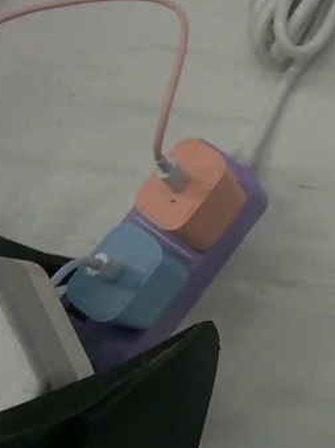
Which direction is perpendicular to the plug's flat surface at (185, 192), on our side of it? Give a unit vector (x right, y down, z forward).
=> x=-0.36, y=-0.19, z=-0.92
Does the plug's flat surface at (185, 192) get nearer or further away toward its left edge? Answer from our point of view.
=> Further away.
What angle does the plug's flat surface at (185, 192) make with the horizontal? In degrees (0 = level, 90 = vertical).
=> 5 deg.
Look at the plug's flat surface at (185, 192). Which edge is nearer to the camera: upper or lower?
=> Lower.
